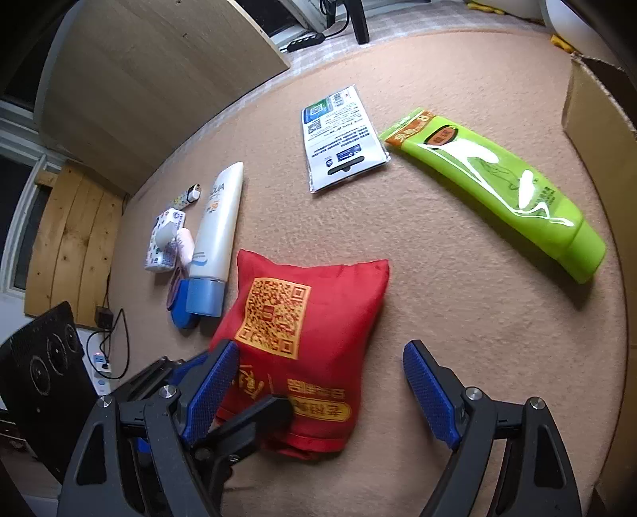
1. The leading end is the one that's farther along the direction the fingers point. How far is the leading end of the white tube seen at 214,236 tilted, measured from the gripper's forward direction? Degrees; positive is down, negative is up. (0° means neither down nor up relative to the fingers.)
-60
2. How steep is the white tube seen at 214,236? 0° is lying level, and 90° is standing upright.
4°
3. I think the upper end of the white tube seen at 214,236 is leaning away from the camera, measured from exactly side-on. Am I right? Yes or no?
Yes
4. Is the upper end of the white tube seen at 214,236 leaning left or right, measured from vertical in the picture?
Right
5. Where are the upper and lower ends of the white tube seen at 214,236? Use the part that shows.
235,160 and 201,314
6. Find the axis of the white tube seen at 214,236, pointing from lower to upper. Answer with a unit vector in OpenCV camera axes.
[0.06, -0.94, 0.33]
